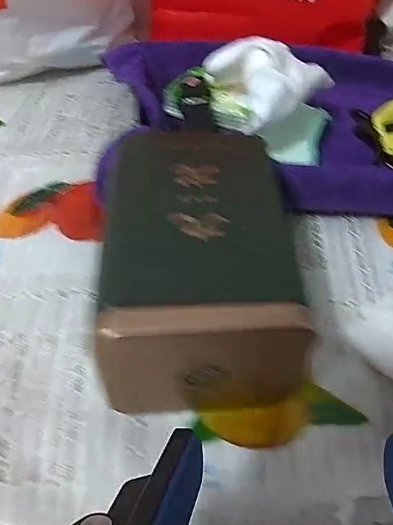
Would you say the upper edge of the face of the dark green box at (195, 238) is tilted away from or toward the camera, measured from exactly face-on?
away from the camera
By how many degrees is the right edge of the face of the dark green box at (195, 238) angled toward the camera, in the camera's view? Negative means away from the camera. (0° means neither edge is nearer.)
-2
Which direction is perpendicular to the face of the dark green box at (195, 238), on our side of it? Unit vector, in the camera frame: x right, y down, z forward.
[0.03, -0.66, -0.75]
